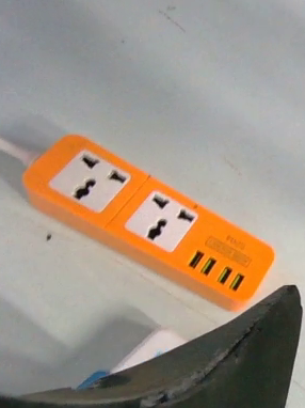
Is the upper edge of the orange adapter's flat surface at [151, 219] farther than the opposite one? yes
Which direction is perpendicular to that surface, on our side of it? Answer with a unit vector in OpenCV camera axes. [0.03, -0.39, -0.92]
